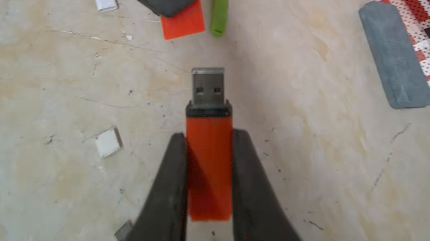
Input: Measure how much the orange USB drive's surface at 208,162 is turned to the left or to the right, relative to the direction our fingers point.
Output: Right by 5 deg.
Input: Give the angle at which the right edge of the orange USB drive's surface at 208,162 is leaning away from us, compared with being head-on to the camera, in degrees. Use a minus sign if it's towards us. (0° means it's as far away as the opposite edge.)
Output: 5
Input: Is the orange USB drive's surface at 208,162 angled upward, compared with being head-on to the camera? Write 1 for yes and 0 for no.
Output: 0
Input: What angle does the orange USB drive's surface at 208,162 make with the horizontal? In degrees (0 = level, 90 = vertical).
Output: 32 deg.
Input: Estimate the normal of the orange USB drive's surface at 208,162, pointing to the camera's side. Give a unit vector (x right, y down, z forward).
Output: (0.10, 0.33, -0.94)
